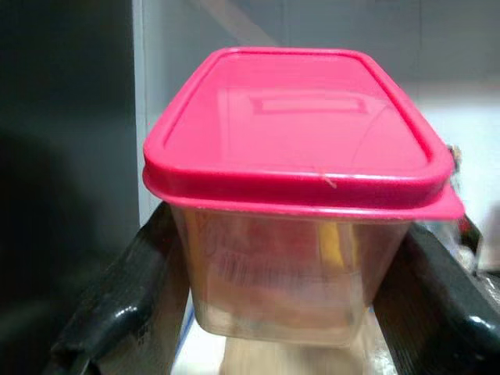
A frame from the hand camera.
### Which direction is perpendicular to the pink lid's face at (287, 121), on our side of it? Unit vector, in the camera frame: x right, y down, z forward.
[0.00, -0.81, -0.59]

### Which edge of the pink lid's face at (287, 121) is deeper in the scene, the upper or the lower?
the upper edge

